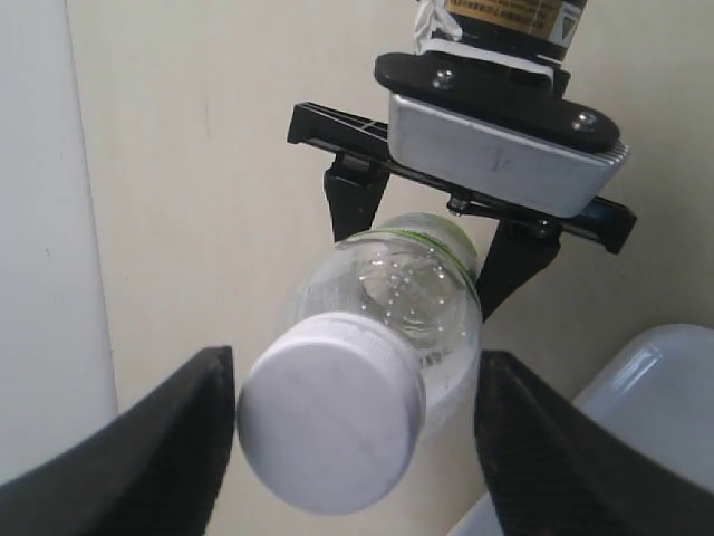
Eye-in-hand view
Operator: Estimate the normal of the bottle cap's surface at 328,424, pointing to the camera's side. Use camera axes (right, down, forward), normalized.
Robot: [-0.32, 0.11, -0.94]
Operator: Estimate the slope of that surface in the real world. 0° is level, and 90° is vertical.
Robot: 10 deg
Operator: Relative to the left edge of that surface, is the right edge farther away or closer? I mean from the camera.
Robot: closer
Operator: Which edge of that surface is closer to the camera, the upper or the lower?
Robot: upper
